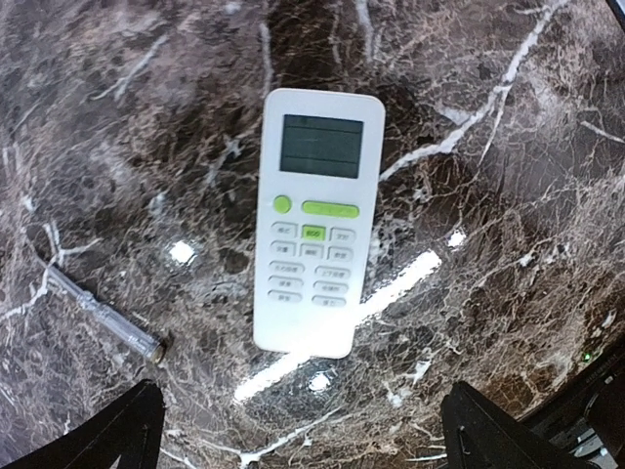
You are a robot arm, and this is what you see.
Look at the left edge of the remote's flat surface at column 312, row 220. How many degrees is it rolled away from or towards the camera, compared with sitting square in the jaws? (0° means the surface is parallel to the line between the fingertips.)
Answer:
5° away from the camera
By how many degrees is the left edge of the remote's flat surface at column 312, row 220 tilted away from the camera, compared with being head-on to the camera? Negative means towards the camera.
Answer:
4
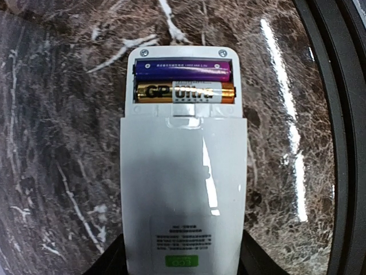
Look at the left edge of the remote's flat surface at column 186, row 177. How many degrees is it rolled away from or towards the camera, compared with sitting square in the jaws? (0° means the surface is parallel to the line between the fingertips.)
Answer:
1° away from the camera
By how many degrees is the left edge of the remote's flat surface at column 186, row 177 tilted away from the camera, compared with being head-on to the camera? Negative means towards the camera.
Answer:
-1
